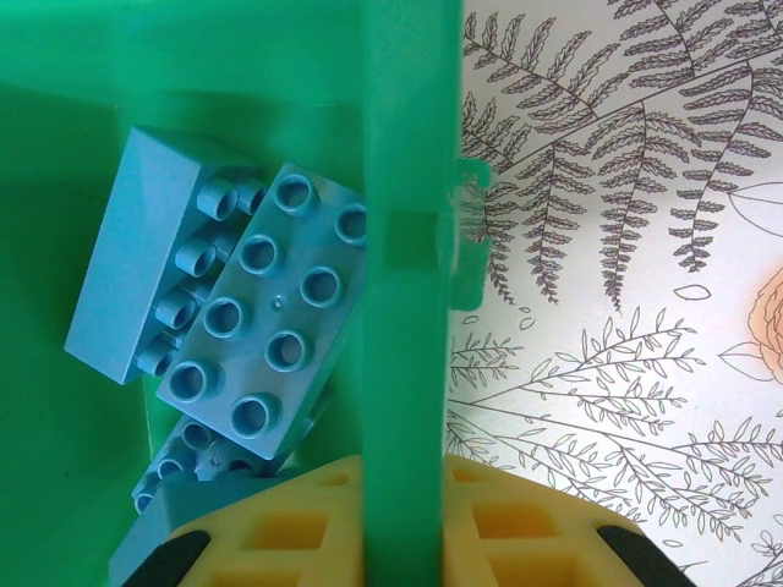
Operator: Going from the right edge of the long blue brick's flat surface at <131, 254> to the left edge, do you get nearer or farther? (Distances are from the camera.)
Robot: farther
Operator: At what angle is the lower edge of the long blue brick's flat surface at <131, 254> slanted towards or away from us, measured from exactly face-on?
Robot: away by 9°
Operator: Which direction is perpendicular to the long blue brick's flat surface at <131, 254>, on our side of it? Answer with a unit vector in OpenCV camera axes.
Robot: (-0.14, 0.19, -0.97)
